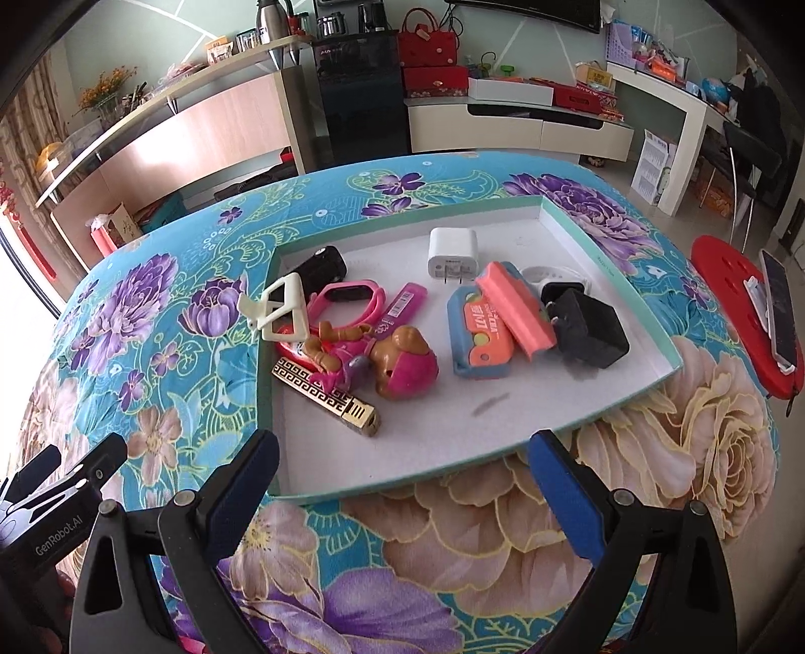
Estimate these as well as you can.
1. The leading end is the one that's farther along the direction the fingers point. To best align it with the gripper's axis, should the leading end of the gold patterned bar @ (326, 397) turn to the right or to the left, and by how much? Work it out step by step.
Ends: left (274, 365); right (379, 428)
Axis, right to left (right, down, forward): [-0.86, -0.35, 0.38]
Fingers: [-0.01, -0.20, 0.98]
Result: Turn it 63° right
